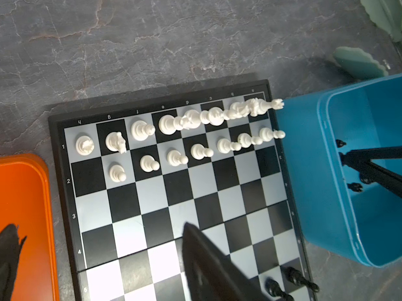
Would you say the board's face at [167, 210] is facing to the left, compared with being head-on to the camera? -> No
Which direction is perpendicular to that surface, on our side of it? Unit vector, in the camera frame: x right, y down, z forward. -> x=0.60, y=0.04, z=-0.80
